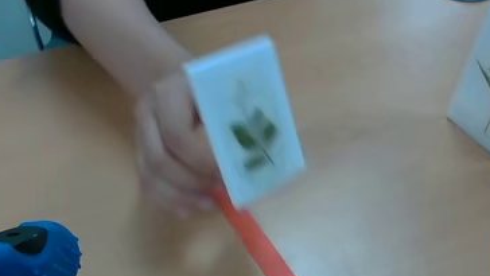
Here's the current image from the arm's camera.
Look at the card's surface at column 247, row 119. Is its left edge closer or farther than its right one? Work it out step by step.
Normal (right, down, forward): [0.56, 0.14, -0.82]
Result: Closer
